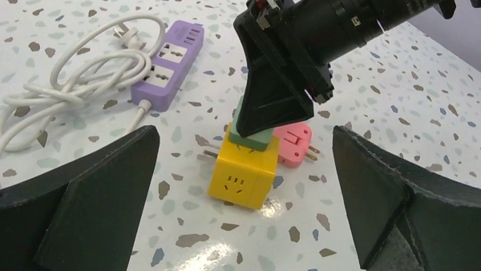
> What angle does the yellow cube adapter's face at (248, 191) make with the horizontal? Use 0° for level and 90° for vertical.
77 deg.
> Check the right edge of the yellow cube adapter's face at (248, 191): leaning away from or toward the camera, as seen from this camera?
Toward.
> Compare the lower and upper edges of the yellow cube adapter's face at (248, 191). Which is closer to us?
Upper.
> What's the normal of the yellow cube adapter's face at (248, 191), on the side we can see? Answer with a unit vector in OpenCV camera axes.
(-0.17, 0.63, -0.76)
